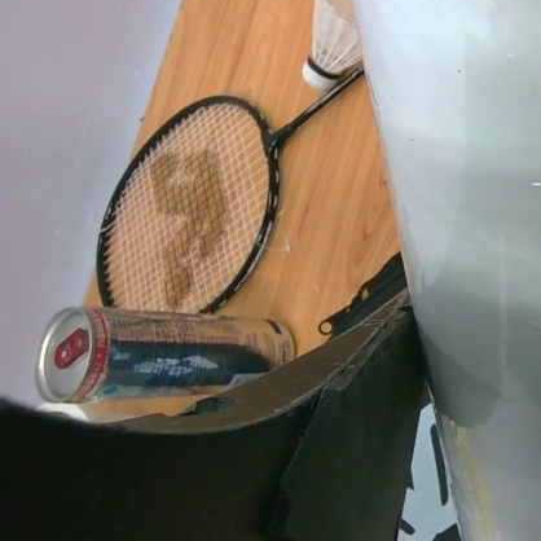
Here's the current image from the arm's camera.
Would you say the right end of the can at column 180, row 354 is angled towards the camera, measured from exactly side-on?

no

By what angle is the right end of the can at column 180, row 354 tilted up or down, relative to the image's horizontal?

up by 3 degrees

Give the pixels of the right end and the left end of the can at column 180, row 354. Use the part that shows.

column 294, row 348 and column 36, row 362

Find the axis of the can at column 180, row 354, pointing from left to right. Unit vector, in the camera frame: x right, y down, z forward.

[0.79, 0.09, 0.60]

